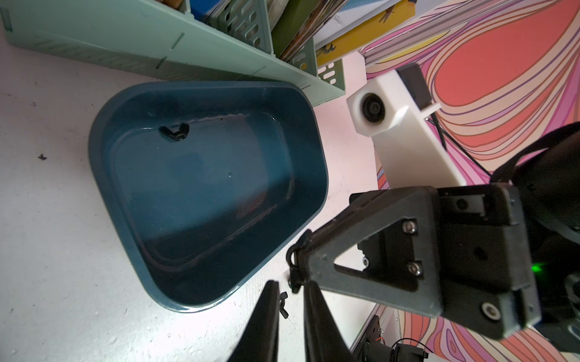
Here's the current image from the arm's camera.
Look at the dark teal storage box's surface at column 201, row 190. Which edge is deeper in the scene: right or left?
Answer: The right edge
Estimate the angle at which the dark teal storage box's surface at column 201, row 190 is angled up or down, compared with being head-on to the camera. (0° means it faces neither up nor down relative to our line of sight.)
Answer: 2° up
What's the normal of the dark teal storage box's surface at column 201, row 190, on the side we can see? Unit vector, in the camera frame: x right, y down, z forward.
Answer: (0.75, -0.06, -0.66)
